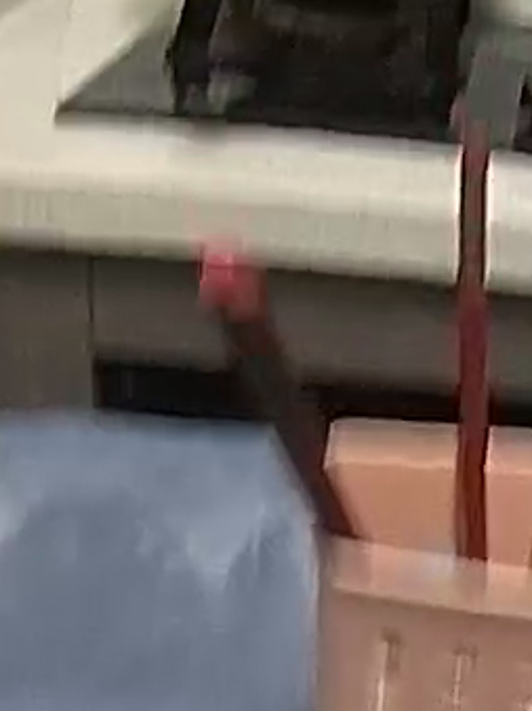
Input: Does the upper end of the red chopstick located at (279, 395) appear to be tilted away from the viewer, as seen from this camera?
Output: No
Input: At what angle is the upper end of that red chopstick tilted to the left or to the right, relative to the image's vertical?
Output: To the left by 24 degrees
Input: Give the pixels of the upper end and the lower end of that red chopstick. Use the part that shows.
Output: (215, 247) and (347, 541)
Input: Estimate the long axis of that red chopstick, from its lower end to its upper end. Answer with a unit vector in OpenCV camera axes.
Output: (-0.35, -0.75, -0.56)
